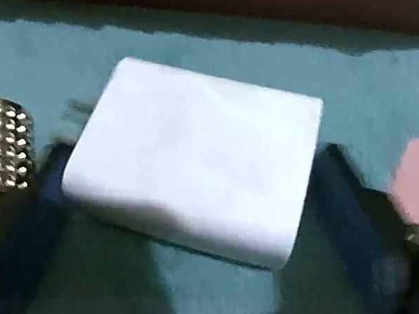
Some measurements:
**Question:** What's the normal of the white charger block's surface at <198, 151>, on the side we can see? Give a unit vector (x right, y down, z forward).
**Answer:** x=-0.03, y=-0.39, z=-0.92

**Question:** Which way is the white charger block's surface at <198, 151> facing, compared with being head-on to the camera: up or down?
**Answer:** Up.

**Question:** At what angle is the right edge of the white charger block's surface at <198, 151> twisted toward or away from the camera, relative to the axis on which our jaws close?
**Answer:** Toward by 4 degrees.

